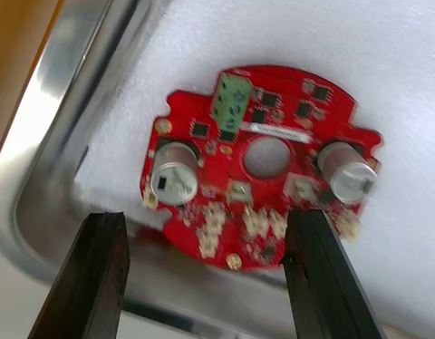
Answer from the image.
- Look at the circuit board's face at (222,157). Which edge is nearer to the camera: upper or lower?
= Upper.
